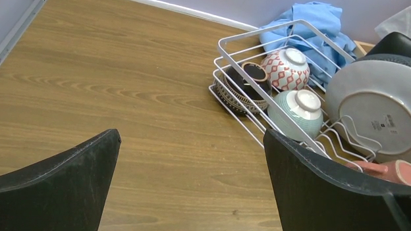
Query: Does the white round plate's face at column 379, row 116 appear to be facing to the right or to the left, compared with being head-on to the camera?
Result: To the left.
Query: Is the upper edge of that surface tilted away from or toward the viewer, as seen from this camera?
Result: Toward the viewer.
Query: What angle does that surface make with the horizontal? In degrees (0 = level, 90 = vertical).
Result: 76 degrees.
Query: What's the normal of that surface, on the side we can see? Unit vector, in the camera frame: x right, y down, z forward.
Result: [-0.77, 0.50, -0.39]
